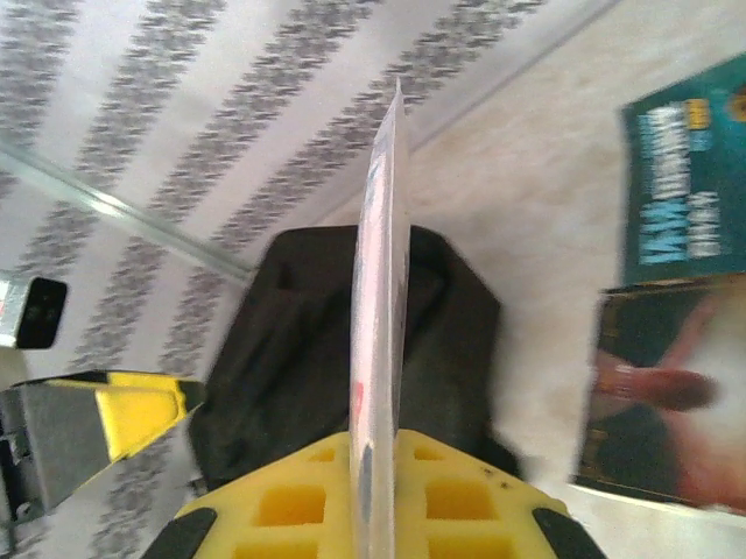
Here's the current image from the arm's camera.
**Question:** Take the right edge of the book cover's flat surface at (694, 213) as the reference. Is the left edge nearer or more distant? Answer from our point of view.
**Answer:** More distant

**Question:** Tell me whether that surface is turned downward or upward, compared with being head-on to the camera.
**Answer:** Up

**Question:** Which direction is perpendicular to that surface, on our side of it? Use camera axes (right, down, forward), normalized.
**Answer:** x=-0.74, y=-0.40, z=-0.53

